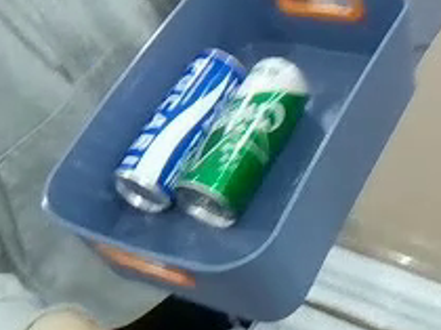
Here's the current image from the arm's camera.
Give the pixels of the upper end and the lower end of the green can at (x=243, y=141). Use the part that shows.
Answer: (x=296, y=66) and (x=192, y=217)
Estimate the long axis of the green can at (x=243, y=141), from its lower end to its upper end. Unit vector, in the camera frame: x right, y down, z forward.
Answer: (0.52, -0.77, 0.37)
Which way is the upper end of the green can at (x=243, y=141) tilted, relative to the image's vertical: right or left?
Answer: right
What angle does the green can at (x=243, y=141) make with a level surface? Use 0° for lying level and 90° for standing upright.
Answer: 1 degree
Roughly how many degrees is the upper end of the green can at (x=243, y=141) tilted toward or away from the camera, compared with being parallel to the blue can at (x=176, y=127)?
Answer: away from the camera by 4 degrees
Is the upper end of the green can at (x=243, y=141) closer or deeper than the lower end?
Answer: deeper
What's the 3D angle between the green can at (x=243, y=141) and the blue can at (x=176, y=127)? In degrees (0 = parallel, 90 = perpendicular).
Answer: 4 degrees
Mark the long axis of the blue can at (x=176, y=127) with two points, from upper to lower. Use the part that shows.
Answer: (x=228, y=54) and (x=125, y=202)
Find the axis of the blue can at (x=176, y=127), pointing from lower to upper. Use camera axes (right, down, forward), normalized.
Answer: (0.52, -0.79, 0.32)
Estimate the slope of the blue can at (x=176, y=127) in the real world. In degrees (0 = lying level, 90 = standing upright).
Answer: 4 degrees
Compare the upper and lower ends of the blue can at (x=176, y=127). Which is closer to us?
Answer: the lower end
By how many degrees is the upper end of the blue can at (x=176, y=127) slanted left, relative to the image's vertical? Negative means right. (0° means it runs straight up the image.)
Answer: -35
